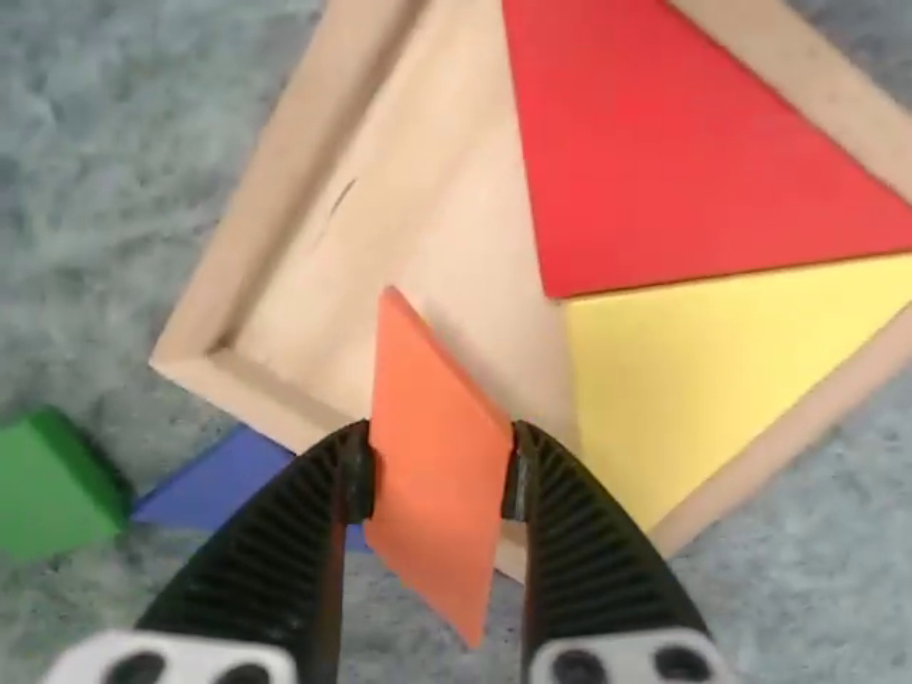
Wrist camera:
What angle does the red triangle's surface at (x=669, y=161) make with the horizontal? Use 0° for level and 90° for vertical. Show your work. Normal (right, down, forward): x=0.00, y=0.46, z=-0.89
Up: x=0.00, y=0.50, z=-0.87
Result: 3°
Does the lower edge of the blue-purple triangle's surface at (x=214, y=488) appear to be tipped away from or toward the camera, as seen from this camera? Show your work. Normal (right, down, forward): x=0.02, y=0.54, z=-0.84
Result: Away from the camera
